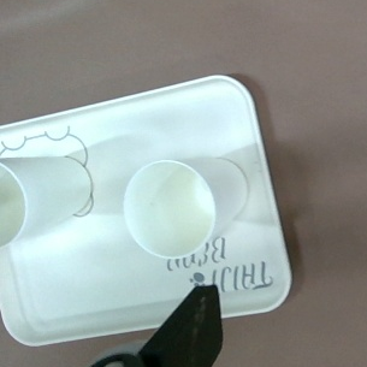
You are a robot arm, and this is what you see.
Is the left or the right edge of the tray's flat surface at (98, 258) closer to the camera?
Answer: right
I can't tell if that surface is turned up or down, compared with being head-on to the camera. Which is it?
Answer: down
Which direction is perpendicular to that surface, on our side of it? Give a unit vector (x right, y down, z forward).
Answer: x=-0.52, y=0.18, z=-0.83
